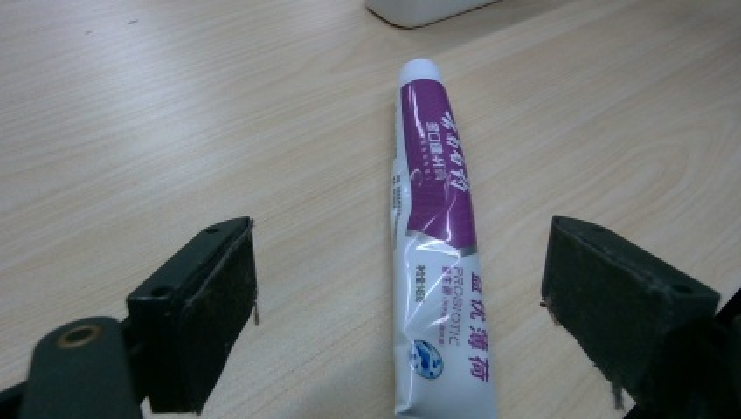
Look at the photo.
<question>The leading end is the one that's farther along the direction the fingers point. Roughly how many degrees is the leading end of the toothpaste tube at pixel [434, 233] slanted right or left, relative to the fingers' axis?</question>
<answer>3° right</answer>
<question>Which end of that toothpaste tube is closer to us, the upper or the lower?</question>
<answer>the lower end</answer>
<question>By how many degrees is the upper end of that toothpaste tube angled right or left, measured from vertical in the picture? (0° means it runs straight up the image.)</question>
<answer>4° left</answer>
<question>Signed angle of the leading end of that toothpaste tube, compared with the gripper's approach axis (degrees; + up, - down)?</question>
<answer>36</answer>
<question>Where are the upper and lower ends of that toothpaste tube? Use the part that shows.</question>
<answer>[421, 59] and [447, 418]</answer>
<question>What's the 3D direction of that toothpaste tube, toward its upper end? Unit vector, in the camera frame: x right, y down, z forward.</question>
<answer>(0.04, -0.80, 0.60)</answer>
